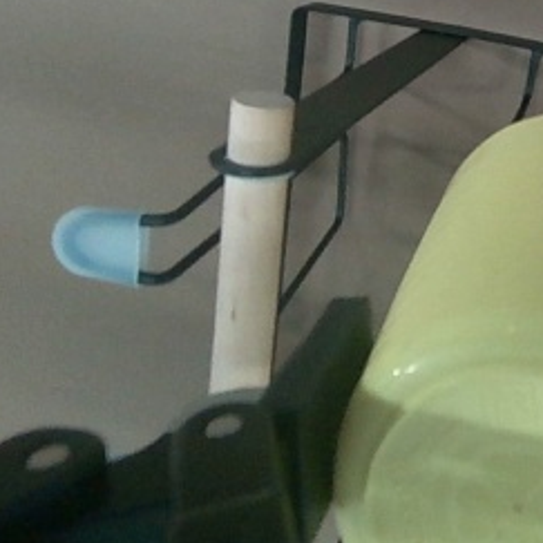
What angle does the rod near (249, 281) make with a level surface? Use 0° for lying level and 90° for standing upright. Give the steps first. Ends: lower (236, 395); upper (261, 174)
Axis, upper to lower (right, down, forward): x=-0.06, y=0.96, z=0.28
Up: x=-0.43, y=0.40, z=-0.81
Result: 11°
